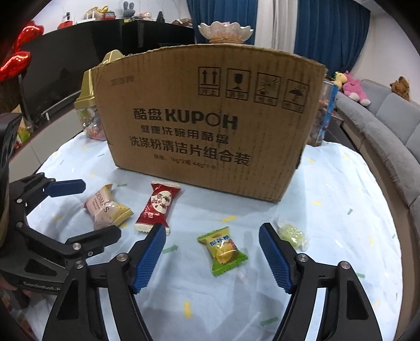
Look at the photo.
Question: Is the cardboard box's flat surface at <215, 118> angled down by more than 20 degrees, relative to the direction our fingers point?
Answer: yes

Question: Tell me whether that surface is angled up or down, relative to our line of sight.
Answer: down

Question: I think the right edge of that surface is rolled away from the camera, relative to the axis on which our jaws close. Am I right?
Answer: no

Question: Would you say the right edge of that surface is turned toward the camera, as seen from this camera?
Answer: yes

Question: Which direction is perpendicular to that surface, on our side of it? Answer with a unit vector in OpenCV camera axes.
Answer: (-0.28, 0.64, -0.72)

